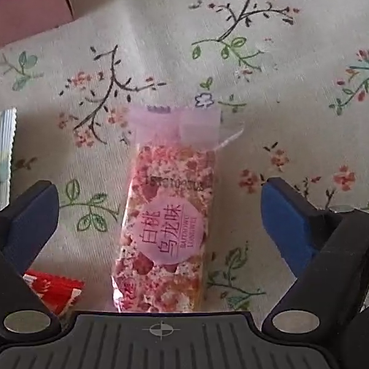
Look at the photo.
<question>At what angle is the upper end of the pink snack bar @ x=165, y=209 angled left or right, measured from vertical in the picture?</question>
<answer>Right by 9 degrees</answer>
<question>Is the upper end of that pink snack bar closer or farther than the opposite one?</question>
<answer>Farther</answer>
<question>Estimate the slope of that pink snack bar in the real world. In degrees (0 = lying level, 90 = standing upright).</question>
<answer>2 degrees</answer>
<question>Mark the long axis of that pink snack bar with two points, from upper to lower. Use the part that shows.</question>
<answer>x=182, y=103 and x=148, y=315</answer>
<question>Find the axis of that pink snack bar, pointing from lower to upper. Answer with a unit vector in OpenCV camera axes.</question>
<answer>x=0.14, y=-0.96, z=0.24</answer>
